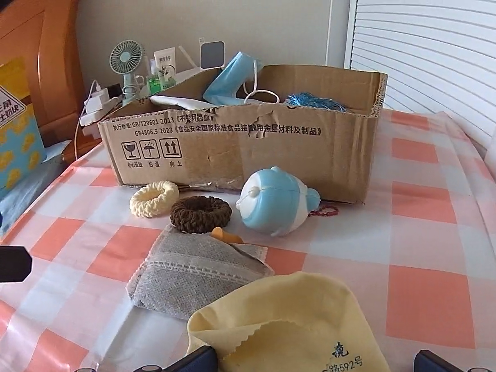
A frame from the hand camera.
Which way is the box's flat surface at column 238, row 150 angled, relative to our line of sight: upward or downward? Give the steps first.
Normal (right, down, forward): (-0.36, 0.52, -0.78)
Result: Downward

